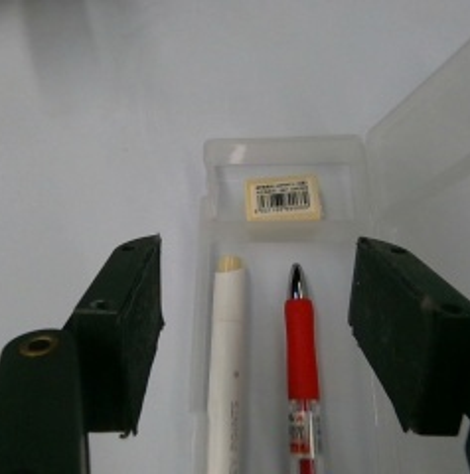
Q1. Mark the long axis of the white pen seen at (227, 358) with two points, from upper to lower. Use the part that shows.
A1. (229, 255) and (224, 473)

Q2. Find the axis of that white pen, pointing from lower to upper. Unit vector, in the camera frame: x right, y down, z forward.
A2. (0.01, -0.94, 0.35)

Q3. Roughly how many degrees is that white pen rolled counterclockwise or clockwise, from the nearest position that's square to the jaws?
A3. clockwise by 2°

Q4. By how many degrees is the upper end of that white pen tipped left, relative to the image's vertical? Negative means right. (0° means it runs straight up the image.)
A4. -1

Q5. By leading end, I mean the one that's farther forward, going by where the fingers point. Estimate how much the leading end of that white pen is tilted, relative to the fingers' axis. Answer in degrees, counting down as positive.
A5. -52

